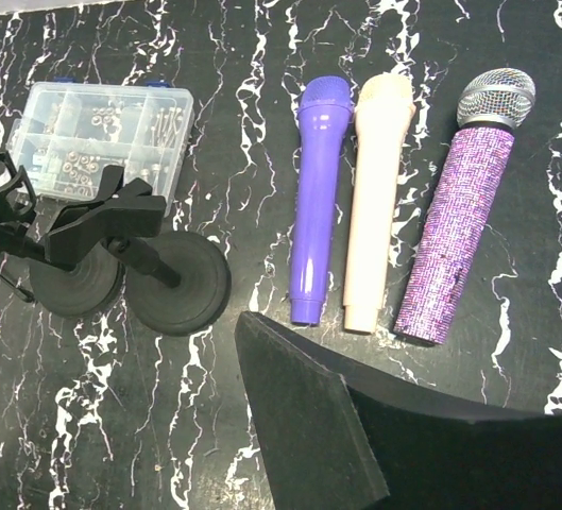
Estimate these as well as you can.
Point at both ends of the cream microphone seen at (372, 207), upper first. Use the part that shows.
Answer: (387, 73) and (358, 331)
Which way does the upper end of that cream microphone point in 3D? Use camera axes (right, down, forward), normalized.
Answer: [0.12, -0.98, 0.14]
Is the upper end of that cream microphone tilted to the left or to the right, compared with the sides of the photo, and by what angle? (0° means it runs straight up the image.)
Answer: Right by 6 degrees
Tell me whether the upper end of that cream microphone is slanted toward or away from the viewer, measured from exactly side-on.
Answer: Away
